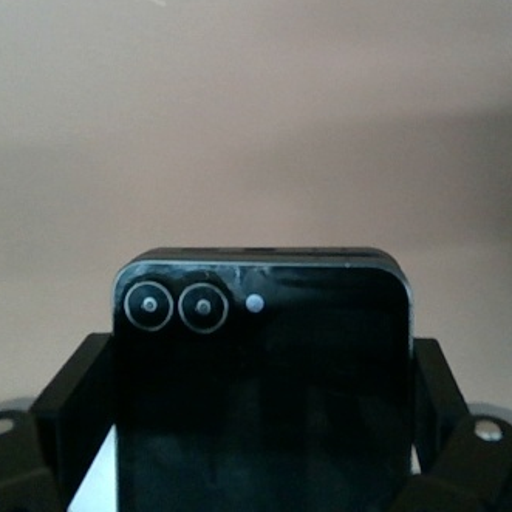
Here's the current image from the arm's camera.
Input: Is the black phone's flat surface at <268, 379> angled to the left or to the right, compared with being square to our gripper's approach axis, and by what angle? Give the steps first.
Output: Normal (right, down, forward): [-0.16, 0.22, -0.96]
Fingers: [0.07, -0.30, 0.95]
Result: left by 5 degrees
